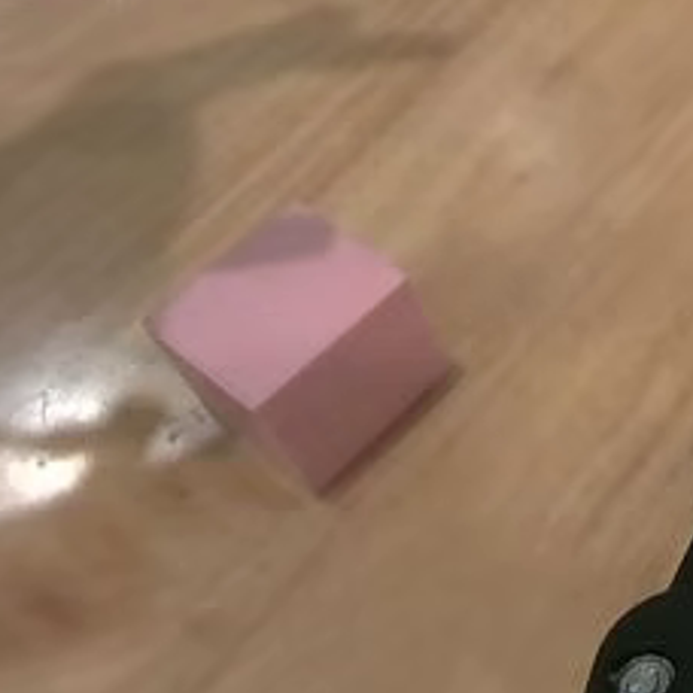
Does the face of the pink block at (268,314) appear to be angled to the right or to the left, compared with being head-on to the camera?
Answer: left
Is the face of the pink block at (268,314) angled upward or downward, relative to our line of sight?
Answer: up
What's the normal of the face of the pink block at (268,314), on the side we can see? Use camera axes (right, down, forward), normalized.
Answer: [-0.30, -0.55, -0.78]
